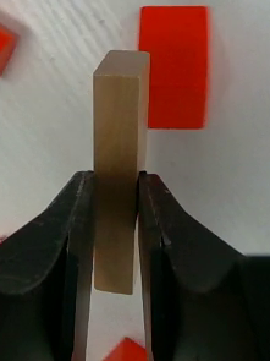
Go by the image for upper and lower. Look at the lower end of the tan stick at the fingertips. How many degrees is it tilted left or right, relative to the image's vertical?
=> 3 deg left.
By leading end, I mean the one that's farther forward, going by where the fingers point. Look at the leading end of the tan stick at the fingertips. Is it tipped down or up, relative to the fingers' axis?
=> Up.
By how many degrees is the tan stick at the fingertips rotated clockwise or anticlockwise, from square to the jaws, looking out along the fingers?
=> 4 deg clockwise.
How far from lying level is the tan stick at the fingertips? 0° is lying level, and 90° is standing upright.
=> 1 deg.
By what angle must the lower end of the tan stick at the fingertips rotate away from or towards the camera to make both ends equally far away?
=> Turn it 26 deg towards the camera.
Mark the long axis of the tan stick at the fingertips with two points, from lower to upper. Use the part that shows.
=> <112, 293> and <125, 51>
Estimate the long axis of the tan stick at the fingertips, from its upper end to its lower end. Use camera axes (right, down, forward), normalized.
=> x=-0.06, y=0.90, z=0.43
